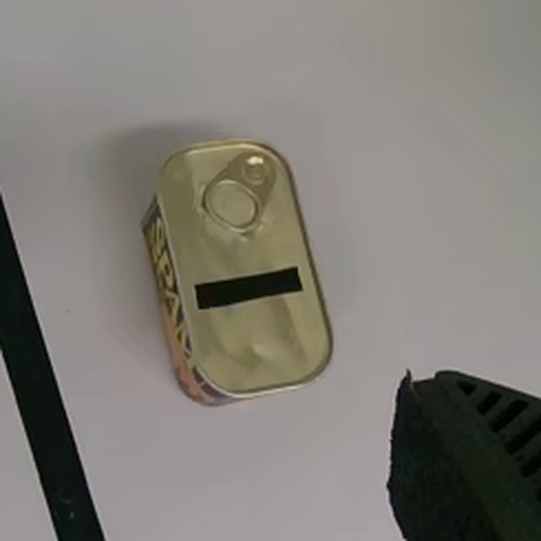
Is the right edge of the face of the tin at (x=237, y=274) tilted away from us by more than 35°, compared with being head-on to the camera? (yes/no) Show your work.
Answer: Normal (right, down, forward): [0.31, -0.26, -0.91]
Result: No.
